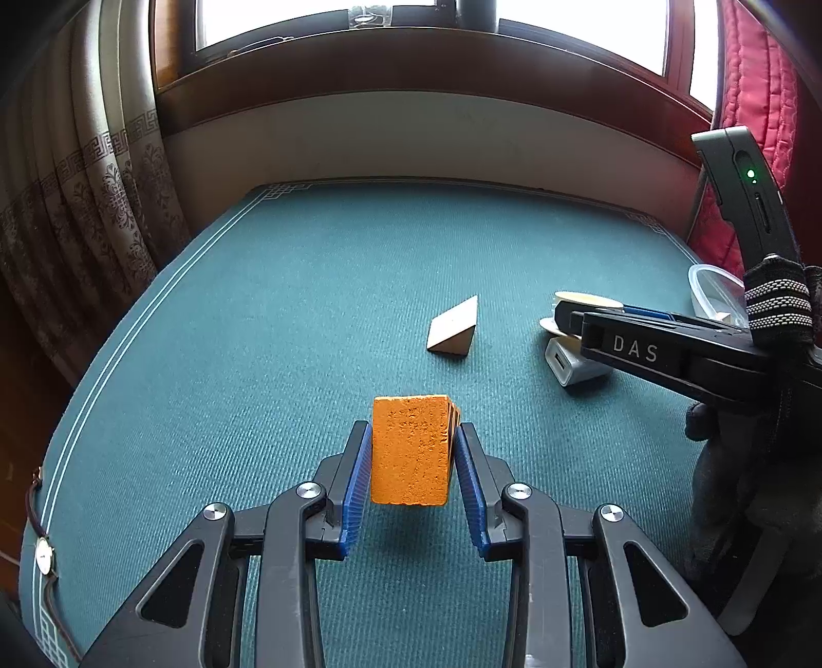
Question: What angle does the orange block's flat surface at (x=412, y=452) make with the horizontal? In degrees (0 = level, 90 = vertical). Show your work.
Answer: Normal (right, down, forward): (-0.19, -0.27, -0.94)
Up: (0.01, -0.71, -0.70)
Result: 31°

